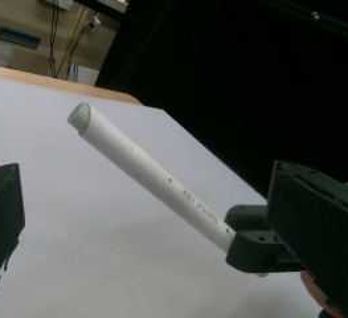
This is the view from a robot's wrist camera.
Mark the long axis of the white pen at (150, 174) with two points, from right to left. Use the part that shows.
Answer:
(233, 245) and (73, 110)
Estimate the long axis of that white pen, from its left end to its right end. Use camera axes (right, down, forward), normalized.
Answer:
(0.63, 0.59, 0.51)
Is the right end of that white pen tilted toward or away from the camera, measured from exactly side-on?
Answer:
away
